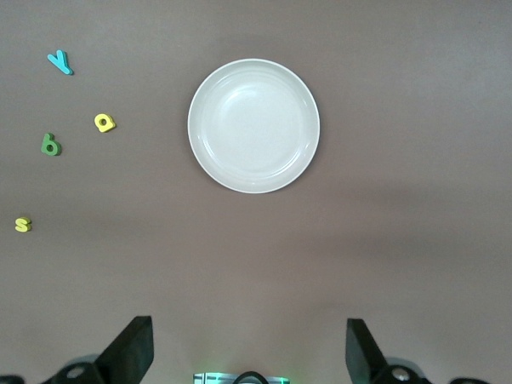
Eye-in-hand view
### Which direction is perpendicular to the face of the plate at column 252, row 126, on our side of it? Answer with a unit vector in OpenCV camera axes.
(-0.04, 0.28, -0.96)

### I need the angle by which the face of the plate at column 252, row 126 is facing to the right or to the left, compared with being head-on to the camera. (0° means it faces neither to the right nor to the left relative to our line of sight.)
3° left.

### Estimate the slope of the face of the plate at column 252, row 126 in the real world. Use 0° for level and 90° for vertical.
1°.

